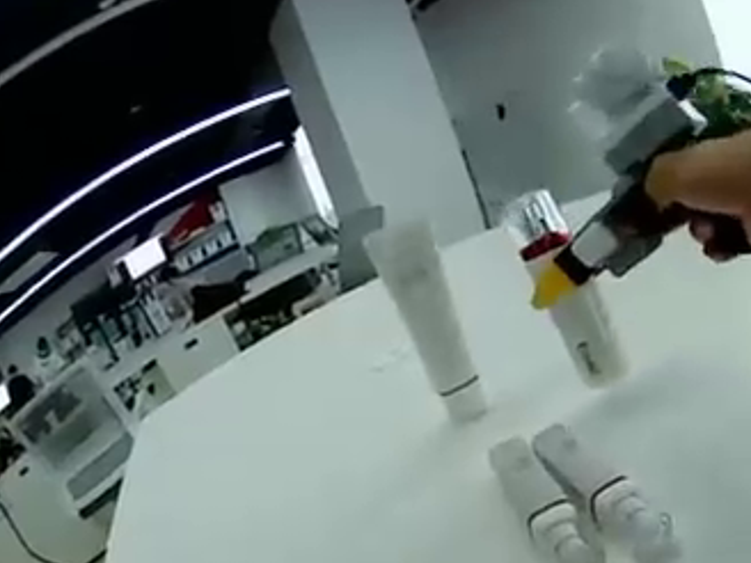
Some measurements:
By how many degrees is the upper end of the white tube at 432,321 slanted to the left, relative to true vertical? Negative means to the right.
1
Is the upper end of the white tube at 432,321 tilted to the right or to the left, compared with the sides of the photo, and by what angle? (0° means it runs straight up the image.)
21 degrees to the left.
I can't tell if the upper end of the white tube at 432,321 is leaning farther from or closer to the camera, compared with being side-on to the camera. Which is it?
Closer to the camera.
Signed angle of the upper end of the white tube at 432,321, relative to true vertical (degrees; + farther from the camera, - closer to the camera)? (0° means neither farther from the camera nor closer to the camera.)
3
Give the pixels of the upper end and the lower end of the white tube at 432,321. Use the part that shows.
394,225 and 470,418
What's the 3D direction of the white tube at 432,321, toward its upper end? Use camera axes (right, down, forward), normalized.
(-0.39, -0.91, -0.13)
